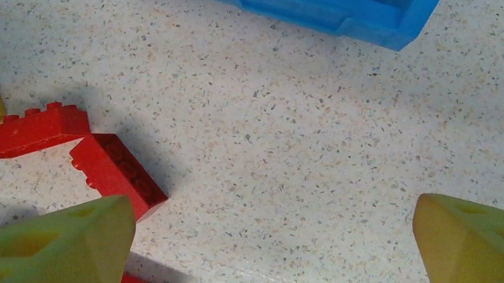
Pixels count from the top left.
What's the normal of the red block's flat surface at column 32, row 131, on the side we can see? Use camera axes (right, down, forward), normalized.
x=-0.11, y=0.00, z=-0.99
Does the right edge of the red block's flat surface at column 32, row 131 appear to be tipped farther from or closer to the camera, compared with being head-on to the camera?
Closer.
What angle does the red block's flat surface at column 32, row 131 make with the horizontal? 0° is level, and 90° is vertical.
1°.
